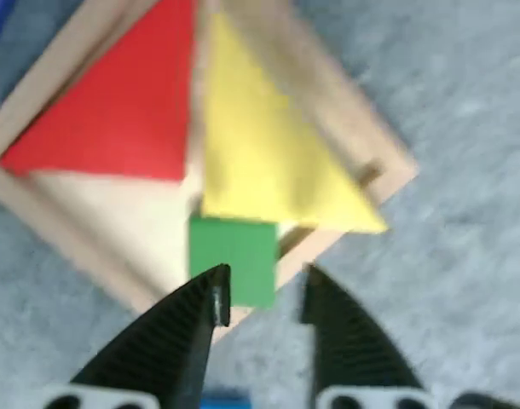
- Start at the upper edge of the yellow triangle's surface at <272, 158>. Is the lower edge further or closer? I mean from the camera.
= Further.
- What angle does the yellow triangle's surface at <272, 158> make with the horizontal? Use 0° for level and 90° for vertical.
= 2°.
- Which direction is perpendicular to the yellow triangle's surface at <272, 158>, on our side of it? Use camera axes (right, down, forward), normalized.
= (-0.01, 0.31, -0.95)
